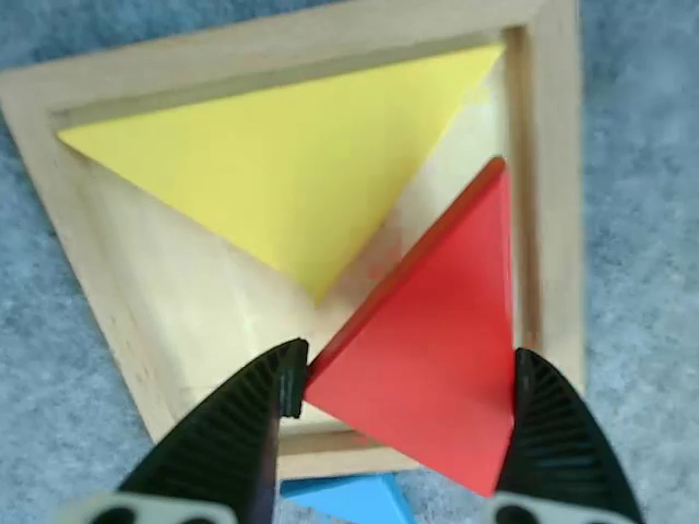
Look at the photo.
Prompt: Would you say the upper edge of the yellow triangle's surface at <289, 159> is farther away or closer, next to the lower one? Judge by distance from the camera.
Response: closer

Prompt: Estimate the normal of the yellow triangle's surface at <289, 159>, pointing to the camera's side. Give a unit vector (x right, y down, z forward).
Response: [-0.04, 0.41, -0.91]

